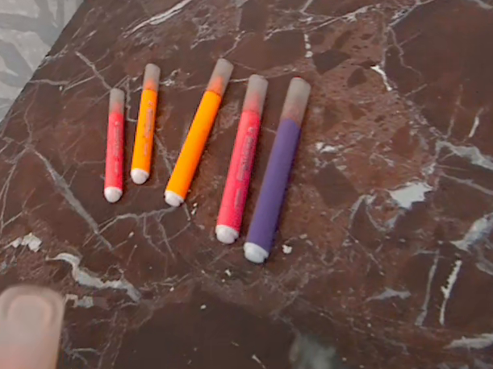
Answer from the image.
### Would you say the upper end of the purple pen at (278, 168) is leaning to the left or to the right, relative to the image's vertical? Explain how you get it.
Ends: upper (302, 78); lower (253, 261)
Result: right

